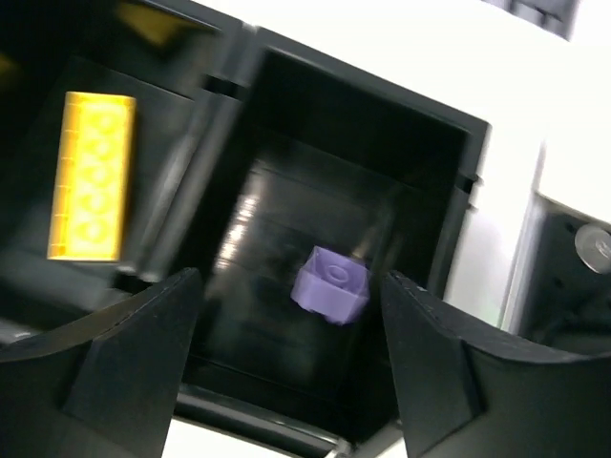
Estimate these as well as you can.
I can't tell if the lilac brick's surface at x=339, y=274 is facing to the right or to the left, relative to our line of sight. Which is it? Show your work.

Normal (right, down, forward): (0.14, -0.19, -0.97)
Result: Right

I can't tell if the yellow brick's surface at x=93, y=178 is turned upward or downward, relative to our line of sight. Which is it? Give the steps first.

Normal (right, down, forward): (0.17, -0.16, -0.97)
Result: Up

